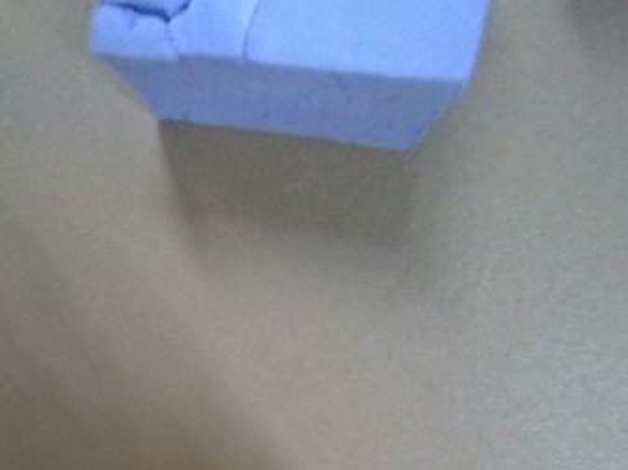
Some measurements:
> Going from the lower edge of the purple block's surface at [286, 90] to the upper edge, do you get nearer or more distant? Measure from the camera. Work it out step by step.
Normal (right, down, forward): [-0.14, 0.99, -0.06]
Result: nearer
